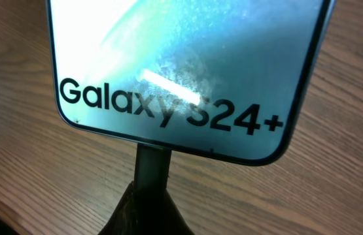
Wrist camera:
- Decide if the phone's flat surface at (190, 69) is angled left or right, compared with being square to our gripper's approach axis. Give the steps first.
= Normal (right, down, forward): (-0.14, 0.29, -0.95)
Fingers: (-0.12, -0.42, 0.90)
Result: Left
